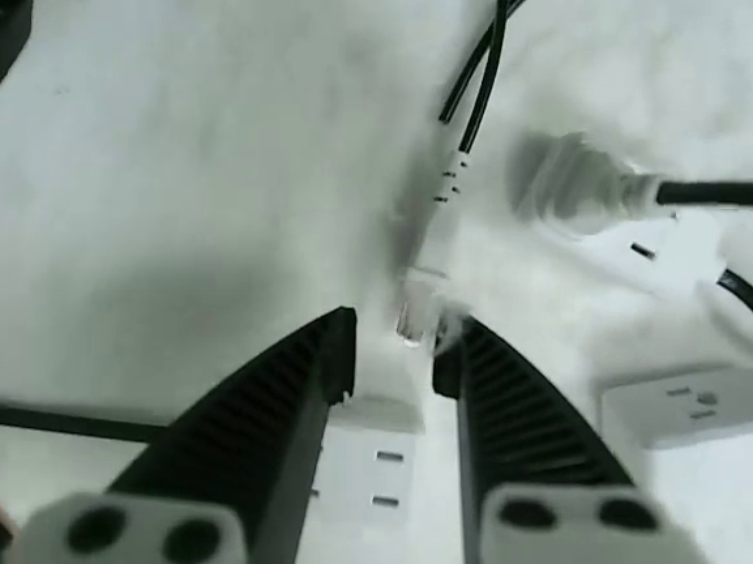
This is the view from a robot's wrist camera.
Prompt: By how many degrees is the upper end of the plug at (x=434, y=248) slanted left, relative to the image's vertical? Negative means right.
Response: -16

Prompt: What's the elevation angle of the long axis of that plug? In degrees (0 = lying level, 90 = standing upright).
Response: 6 deg.

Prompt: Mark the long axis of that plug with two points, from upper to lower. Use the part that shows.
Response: (x=462, y=152) and (x=407, y=345)

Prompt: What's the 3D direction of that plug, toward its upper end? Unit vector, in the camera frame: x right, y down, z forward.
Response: (0.28, -0.96, 0.01)

